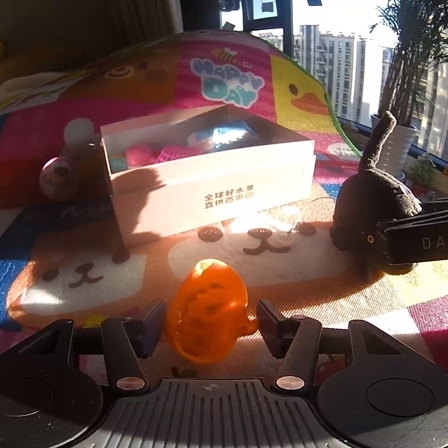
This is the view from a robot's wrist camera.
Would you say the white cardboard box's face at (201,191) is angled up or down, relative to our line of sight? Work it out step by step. Normal (right, down, forward): x=0.42, y=0.48, z=-0.77
Result: Down.
